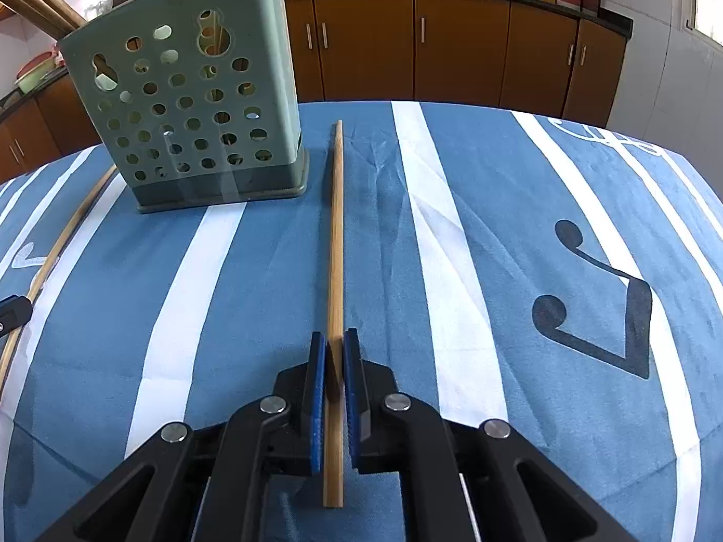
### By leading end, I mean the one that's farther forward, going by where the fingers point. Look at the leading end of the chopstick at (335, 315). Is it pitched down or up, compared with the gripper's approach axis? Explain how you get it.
Ends: upper (338, 120); lower (332, 507)
Axis, lower to upper (right, down, forward): (-0.04, -0.79, 0.62)
Fingers: (-0.08, -0.29, 0.95)
Result: Up

